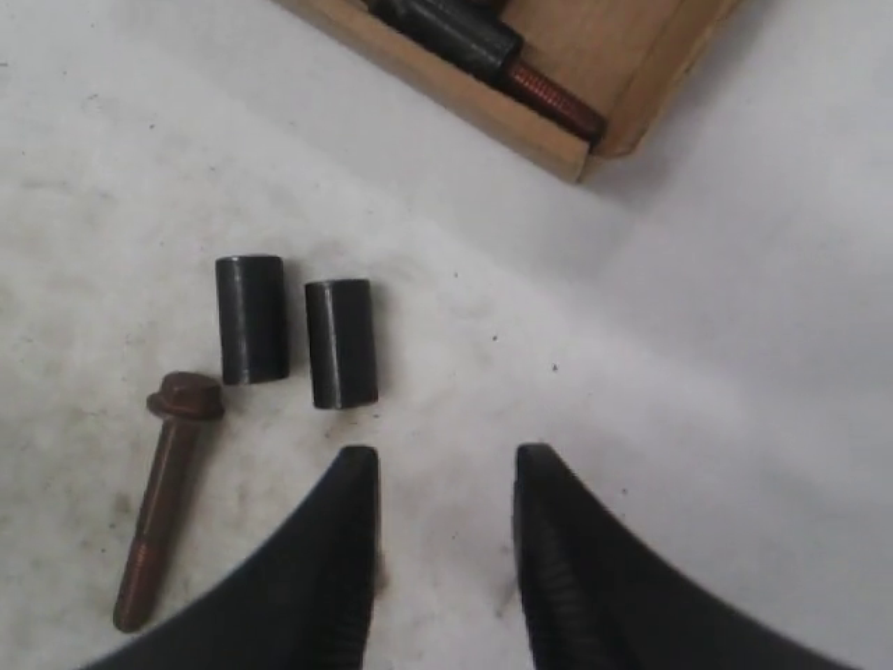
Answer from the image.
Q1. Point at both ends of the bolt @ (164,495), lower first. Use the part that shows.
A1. (130,632) and (195,373)

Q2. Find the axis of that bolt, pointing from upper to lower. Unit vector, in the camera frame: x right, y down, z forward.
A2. (-0.29, 0.93, 0.21)

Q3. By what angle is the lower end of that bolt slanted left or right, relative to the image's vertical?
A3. 14° left

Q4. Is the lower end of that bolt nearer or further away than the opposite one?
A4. further away

